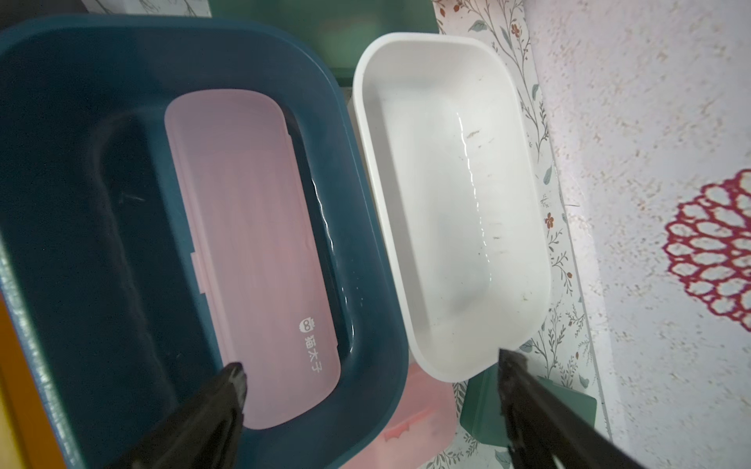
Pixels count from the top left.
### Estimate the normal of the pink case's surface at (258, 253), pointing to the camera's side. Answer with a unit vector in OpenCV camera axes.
x=0.40, y=-0.05, z=-0.92

